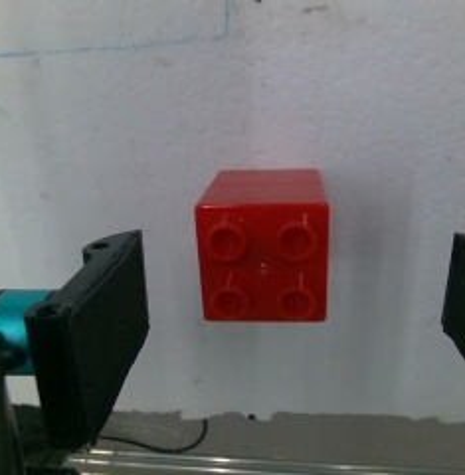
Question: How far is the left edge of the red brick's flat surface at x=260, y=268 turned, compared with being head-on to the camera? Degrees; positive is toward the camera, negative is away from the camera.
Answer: -3

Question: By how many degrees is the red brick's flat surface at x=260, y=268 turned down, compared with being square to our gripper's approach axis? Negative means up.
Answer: 1

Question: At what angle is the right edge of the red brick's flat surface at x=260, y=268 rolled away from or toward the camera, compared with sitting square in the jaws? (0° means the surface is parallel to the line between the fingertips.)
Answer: Toward by 3°.

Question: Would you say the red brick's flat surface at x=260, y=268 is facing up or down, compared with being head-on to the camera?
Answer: Down.

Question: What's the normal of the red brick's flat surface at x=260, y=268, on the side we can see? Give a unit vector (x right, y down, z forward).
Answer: x=-0.11, y=0.32, z=-0.94

